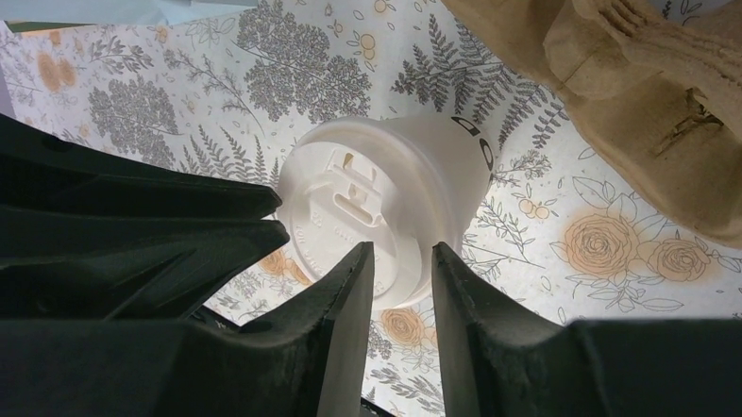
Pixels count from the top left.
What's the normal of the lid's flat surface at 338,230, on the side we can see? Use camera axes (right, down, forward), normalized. (-0.55, 0.39, -0.74)
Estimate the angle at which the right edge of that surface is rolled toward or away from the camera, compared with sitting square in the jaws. toward by 29°
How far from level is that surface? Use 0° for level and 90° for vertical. 4°
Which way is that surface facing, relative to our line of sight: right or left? left
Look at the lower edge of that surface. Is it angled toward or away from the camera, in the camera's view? away
